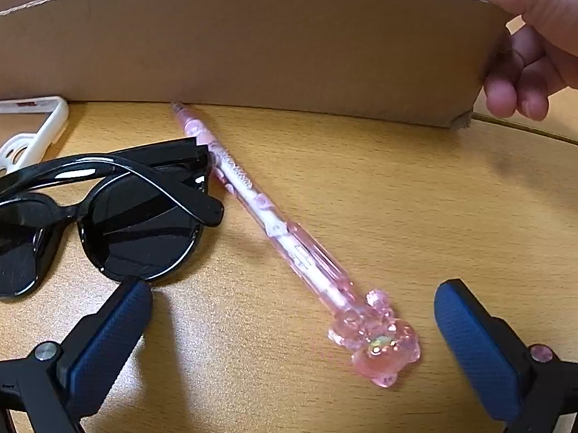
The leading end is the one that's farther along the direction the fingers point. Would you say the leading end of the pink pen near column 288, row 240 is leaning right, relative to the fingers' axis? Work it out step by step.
Ends: upper column 174, row 102; lower column 407, row 371
Axis, lower to upper (right, down, forward): (-0.62, -0.70, 0.34)
Fingers: (0.01, -0.37, 0.93)
Result: no

